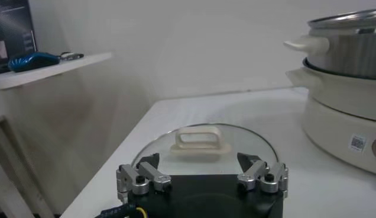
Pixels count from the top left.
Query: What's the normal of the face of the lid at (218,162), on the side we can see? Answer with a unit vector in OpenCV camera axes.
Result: [-0.15, -0.91, -0.39]
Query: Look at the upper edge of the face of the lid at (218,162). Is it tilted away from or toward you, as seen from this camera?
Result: away from me
